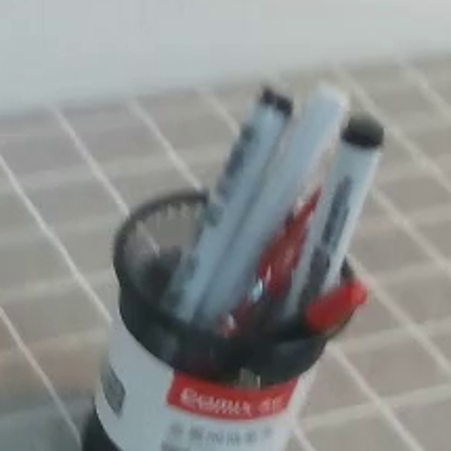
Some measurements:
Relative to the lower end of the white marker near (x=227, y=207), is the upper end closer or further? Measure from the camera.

Closer.

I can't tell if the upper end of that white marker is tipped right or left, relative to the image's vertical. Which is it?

Right.

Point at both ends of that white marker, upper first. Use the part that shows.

(x=284, y=95) and (x=174, y=314)

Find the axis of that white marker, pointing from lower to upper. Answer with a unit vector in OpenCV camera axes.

x=0.42, y=-0.86, z=-0.30

